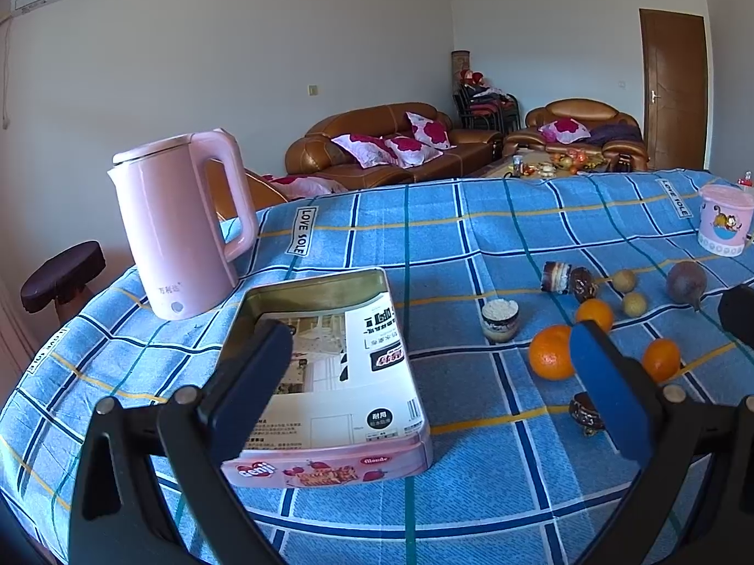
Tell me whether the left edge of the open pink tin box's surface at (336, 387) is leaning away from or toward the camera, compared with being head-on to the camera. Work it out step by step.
Normal (right, down, forward): (-0.17, -0.84, -0.52)
Result: Away
